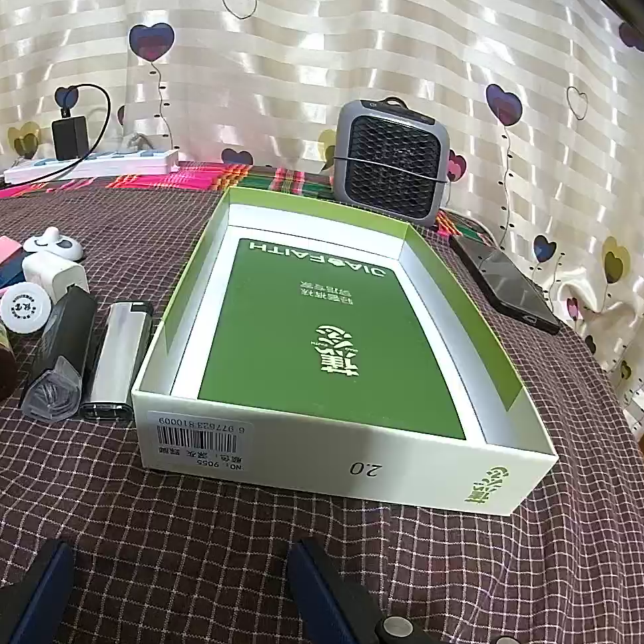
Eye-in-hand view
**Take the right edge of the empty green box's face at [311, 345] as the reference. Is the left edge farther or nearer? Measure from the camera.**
nearer

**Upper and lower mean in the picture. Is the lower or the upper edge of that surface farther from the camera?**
upper

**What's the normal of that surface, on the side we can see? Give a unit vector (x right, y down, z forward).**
(0.22, -0.83, -0.50)

